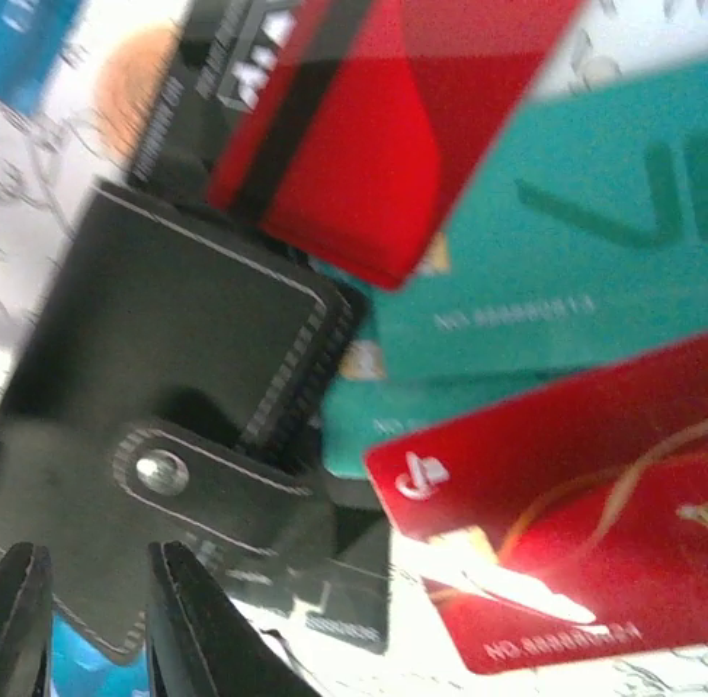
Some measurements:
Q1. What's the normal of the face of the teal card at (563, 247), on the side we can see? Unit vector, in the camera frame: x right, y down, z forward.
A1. [-0.14, -0.02, -0.99]

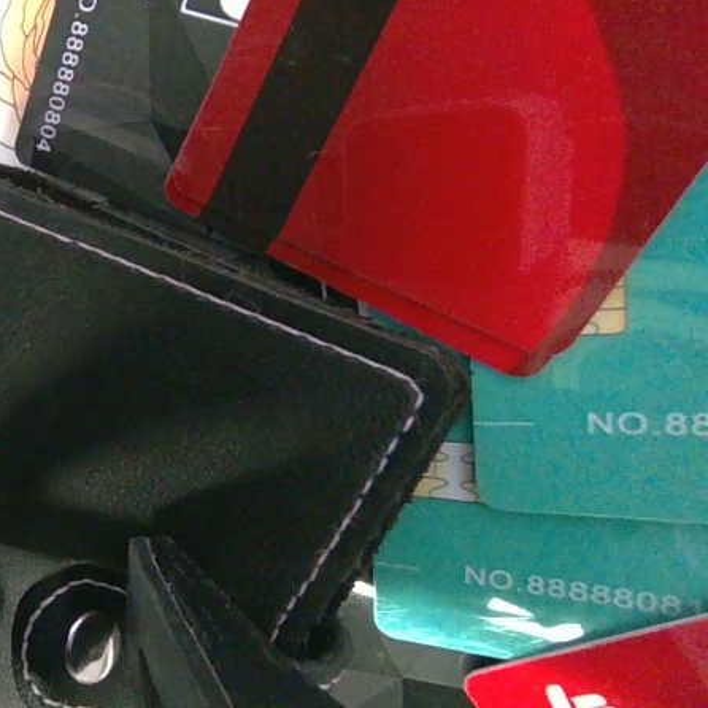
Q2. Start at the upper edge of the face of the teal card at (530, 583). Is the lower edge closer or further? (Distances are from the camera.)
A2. further

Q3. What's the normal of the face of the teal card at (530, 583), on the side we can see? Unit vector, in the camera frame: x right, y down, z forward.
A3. [-0.07, 0.22, -0.97]

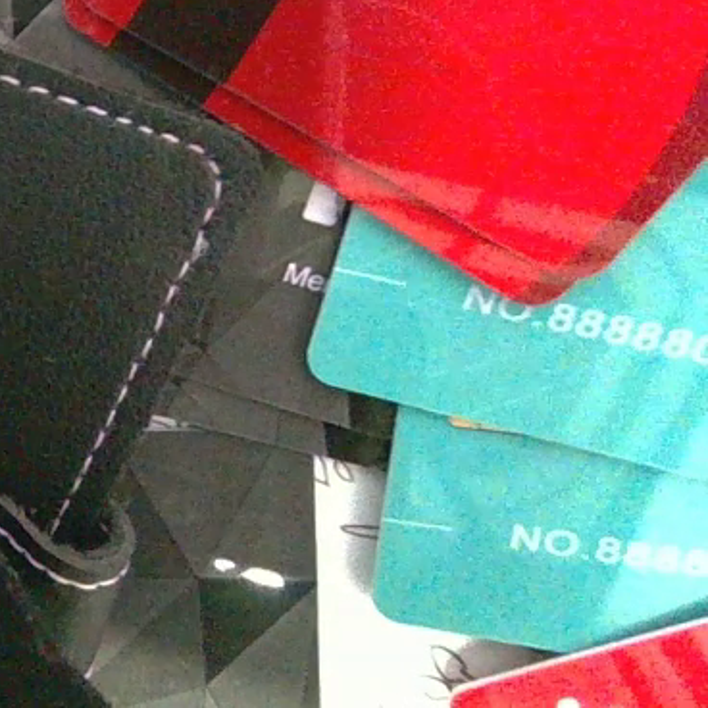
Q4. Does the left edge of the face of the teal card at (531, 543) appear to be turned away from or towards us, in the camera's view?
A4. towards

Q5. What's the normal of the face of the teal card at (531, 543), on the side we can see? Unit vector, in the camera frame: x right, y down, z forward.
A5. [0.18, 0.32, -0.93]

